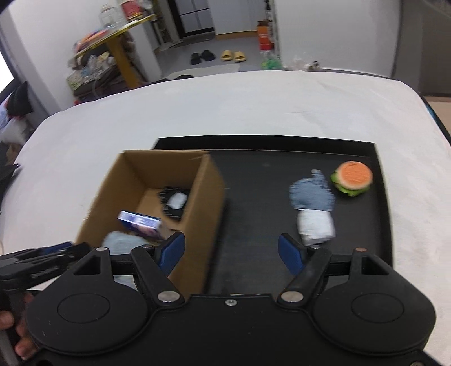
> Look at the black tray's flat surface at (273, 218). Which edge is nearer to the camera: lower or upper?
lower
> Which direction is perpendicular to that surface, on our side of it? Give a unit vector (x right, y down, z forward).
x=-0.21, y=-0.56, z=-0.80
